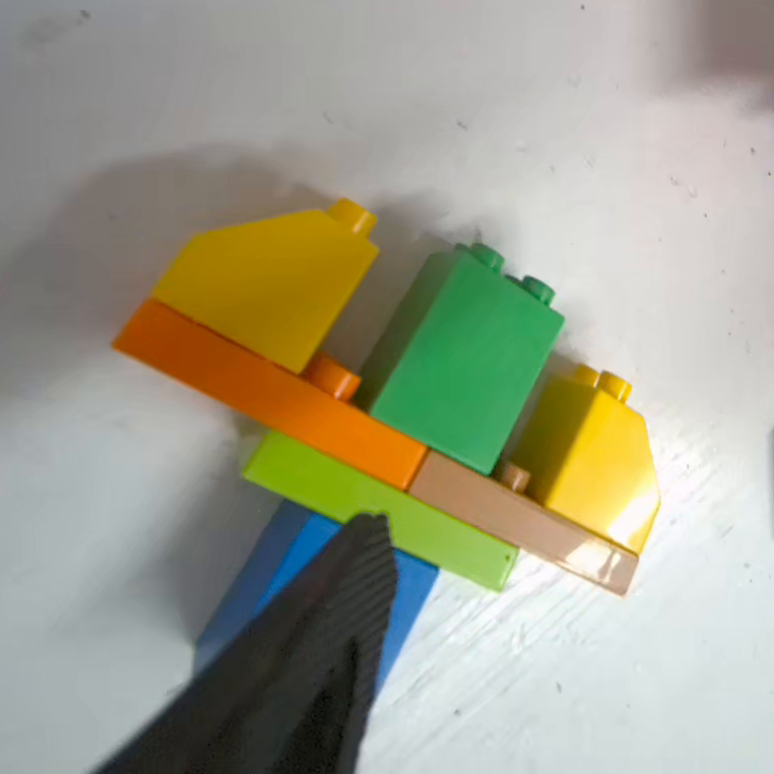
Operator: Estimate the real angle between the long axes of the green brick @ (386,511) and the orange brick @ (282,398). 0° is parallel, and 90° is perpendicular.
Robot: 2 degrees
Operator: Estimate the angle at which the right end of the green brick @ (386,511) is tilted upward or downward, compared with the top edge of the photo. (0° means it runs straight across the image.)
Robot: down by 25 degrees
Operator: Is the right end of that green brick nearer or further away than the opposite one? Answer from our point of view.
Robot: further away
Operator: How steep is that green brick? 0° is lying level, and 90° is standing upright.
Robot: 1 degree
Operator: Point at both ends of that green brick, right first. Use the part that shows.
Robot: (511,570) and (255,450)
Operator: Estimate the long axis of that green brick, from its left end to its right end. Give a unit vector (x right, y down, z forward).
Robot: x=0.85, y=0.48, z=0.21
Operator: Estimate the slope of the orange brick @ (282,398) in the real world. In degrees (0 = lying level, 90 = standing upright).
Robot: 0 degrees
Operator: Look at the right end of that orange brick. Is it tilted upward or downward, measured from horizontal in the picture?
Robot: down
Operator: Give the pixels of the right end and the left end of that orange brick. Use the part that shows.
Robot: (417,470) and (130,318)
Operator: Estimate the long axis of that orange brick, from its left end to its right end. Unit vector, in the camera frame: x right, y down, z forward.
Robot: x=0.84, y=0.49, z=0.23
